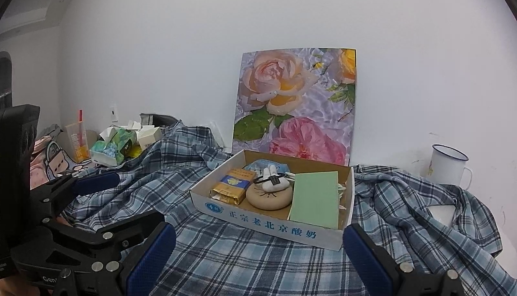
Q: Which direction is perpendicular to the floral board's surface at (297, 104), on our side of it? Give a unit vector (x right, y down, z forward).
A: [-0.45, 0.00, -0.89]
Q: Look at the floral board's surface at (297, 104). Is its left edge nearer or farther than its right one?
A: farther
